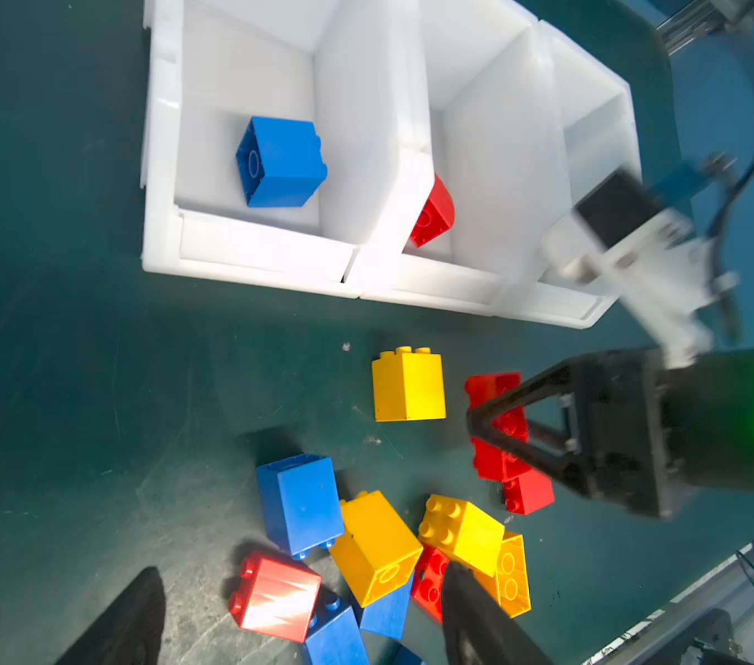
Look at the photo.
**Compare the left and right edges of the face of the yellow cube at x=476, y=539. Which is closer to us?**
the left edge

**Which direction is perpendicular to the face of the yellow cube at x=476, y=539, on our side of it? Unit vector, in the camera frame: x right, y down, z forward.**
x=0.59, y=-0.18, z=-0.78

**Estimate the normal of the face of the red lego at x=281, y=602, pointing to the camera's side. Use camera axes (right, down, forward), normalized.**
x=0.57, y=-0.13, z=-0.81

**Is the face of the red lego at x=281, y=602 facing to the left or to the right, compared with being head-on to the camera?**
to the right

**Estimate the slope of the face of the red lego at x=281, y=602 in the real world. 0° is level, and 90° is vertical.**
3°

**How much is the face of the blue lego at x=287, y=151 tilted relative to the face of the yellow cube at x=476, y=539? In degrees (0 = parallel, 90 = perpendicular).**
0°

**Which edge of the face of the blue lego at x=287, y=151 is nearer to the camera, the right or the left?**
the left edge

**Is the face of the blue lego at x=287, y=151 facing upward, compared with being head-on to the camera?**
yes

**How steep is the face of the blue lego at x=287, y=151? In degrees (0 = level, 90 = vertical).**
1°

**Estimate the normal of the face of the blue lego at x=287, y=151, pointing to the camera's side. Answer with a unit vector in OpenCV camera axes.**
x=0.59, y=-0.18, z=-0.78

